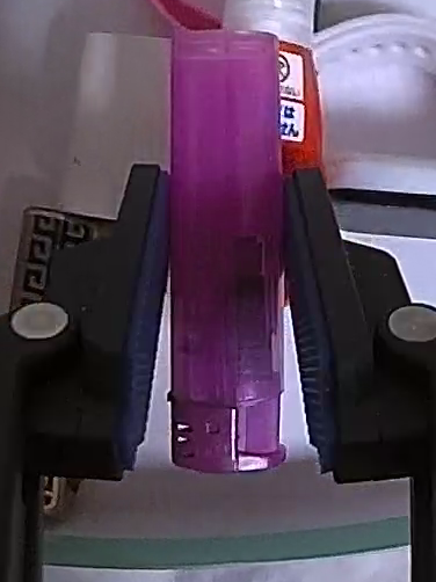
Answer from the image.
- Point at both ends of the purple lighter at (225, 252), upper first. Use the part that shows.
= (220, 30) and (229, 472)
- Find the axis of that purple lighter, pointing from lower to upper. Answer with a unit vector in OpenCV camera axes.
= x=-0.02, y=-0.99, z=-0.14
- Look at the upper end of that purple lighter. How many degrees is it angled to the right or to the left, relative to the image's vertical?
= Left by 1 deg
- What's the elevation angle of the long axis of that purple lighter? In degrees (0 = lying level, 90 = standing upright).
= 3 deg
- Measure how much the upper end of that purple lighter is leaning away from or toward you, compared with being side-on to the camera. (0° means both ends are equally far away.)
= Toward by 6 deg
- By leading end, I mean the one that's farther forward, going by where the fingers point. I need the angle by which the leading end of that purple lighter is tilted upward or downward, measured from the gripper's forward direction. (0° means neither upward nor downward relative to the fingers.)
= Up by 60 deg
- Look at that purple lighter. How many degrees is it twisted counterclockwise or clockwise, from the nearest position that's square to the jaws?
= CCW by 1 deg
